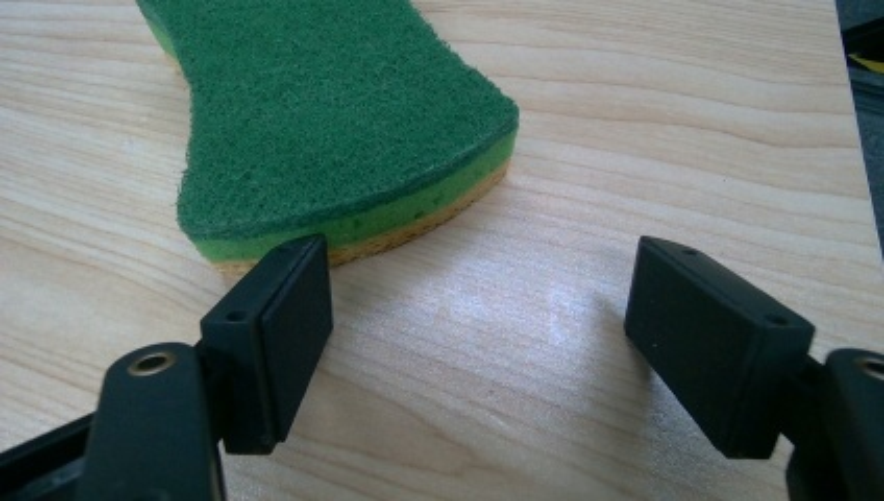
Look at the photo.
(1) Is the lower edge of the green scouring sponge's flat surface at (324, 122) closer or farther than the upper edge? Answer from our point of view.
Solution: Closer.
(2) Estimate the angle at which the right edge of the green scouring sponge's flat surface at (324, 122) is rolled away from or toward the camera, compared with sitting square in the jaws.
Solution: 0°.
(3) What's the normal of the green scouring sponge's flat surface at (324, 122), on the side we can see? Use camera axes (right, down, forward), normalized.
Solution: x=0.00, y=-0.44, z=-0.90
